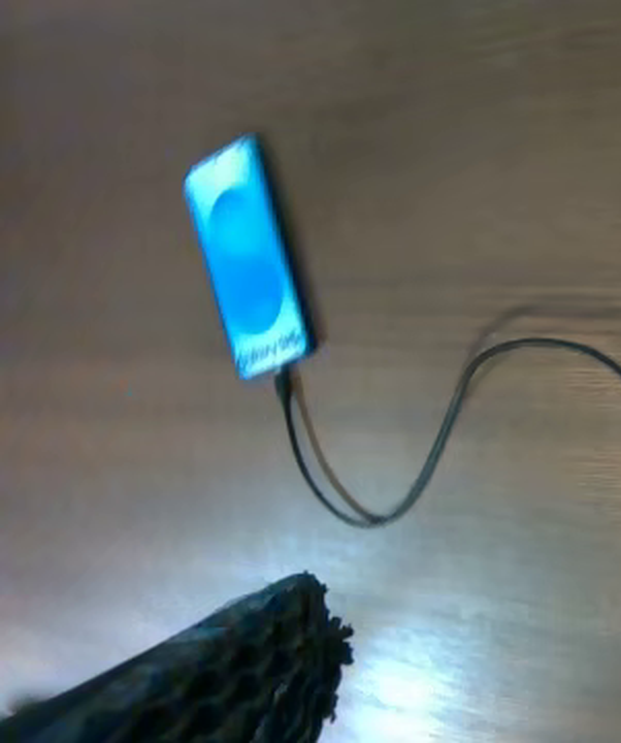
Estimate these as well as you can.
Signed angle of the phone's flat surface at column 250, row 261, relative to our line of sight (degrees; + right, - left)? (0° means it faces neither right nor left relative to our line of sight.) -52
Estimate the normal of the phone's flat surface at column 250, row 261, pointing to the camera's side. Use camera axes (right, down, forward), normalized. x=-0.74, y=0.09, z=-0.67
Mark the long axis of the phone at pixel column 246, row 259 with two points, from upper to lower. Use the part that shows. column 213, row 136 and column 276, row 373
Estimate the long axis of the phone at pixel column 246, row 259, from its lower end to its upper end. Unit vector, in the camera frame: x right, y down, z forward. x=-0.23, y=-0.96, z=0.13
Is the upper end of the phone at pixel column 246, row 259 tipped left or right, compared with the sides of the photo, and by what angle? 15 degrees left
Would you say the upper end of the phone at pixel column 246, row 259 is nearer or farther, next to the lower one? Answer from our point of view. Farther
